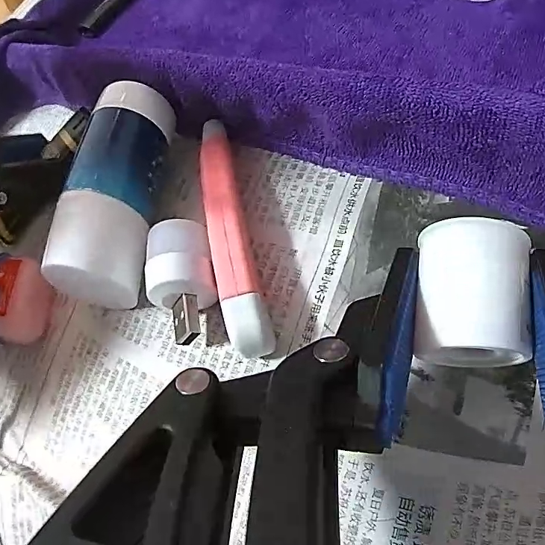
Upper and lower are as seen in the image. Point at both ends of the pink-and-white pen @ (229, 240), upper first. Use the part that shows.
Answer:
(211, 120) and (258, 357)
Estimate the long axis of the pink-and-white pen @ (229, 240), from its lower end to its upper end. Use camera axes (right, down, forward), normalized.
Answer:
x=-0.22, y=-0.86, z=0.47
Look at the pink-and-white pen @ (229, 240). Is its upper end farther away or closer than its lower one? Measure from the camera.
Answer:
farther away
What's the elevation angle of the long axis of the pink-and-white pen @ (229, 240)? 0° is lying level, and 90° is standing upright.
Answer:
1°
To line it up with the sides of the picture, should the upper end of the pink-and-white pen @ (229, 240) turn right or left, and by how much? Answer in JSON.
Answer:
{"turn": "right", "degrees": 11}
